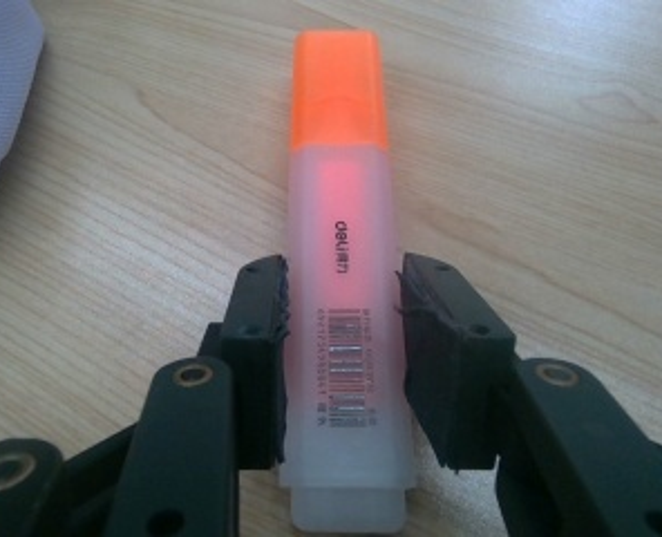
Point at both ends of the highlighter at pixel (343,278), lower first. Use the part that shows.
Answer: (350,532) and (336,30)
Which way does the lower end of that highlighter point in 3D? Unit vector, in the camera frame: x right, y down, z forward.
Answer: [0.02, 0.91, -0.42]
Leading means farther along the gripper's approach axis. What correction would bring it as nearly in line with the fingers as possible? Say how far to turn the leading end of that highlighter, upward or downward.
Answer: Turn it 47 deg down.
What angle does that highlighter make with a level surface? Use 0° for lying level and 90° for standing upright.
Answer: 1 deg.
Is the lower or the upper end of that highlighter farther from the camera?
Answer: Upper.
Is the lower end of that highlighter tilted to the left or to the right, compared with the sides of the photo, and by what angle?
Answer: 2 deg right.
